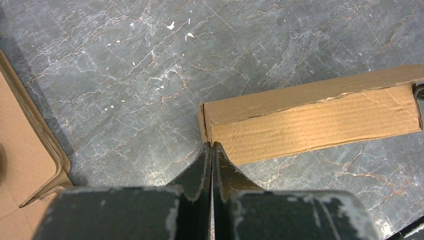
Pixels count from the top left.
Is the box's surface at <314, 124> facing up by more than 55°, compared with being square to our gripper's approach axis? No.
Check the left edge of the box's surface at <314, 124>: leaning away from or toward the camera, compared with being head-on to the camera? Toward the camera.
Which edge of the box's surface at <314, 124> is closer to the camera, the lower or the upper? The upper edge.
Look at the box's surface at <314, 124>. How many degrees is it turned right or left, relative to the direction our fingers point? Right by 9°.
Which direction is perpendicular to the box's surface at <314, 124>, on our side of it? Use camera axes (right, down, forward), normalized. [0.10, 0.11, -0.99]
